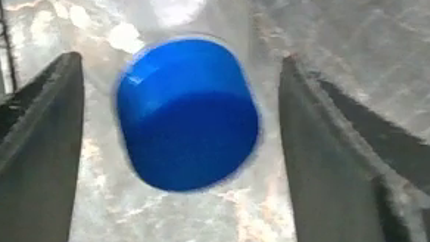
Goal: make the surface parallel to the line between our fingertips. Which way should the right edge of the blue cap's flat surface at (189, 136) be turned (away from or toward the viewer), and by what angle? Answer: turn it toward the viewer by 11 degrees
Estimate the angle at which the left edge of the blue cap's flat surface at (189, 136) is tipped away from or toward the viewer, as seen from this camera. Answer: toward the viewer by 12 degrees
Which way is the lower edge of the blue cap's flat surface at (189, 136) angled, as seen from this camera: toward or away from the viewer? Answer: away from the viewer
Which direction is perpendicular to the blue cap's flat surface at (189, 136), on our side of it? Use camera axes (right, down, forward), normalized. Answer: x=0.22, y=0.51, z=-0.83
